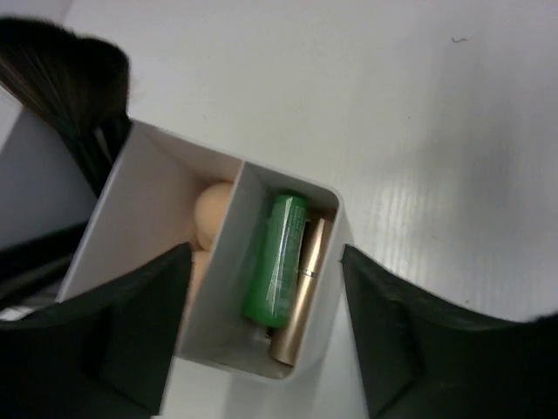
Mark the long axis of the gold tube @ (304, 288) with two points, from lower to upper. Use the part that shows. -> (284, 363) and (322, 218)
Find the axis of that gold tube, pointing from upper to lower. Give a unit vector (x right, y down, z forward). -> x=-0.27, y=0.93, z=-0.25
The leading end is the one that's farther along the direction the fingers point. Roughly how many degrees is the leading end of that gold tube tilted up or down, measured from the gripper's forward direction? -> 25° up
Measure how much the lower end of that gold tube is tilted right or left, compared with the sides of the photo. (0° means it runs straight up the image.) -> 15° left
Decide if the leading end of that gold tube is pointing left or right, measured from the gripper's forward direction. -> right
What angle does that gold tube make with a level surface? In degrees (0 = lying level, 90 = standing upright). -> 2°
